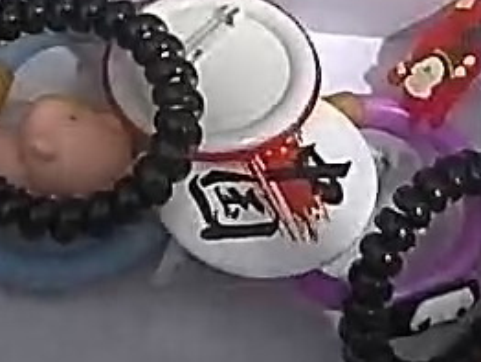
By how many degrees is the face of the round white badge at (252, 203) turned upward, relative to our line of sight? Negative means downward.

20

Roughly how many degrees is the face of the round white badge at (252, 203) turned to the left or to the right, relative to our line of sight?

8 degrees right

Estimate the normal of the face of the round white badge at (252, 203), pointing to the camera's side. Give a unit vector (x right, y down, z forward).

(0.12, -0.37, -0.92)

